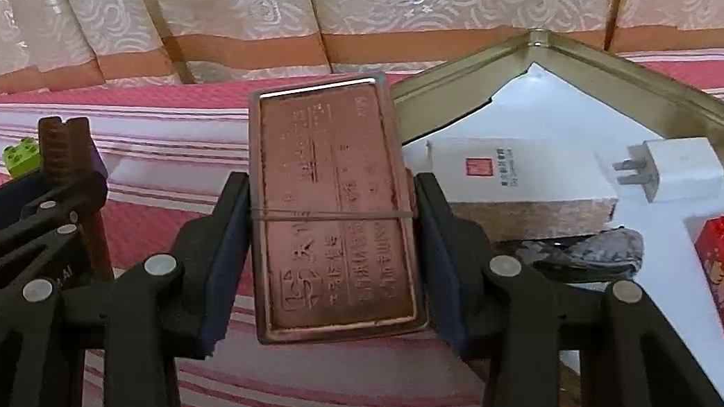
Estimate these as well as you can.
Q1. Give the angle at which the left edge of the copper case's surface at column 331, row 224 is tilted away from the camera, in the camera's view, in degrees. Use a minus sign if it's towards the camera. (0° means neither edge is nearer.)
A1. 5

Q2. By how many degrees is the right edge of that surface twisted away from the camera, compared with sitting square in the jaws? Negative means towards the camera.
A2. -6

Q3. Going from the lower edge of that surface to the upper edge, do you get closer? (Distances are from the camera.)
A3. no

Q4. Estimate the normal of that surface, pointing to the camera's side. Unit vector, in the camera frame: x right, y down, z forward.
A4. [-0.03, -0.33, -0.94]

